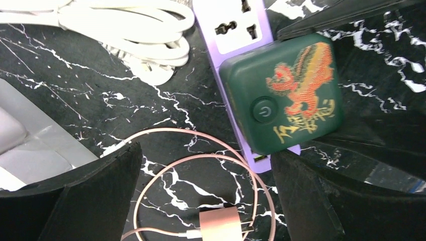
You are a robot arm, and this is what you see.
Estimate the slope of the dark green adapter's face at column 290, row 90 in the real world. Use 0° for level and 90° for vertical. 4°
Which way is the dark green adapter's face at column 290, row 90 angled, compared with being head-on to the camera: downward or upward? down
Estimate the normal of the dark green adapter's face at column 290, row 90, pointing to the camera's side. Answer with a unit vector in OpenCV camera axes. x=0.03, y=0.28, z=-0.96
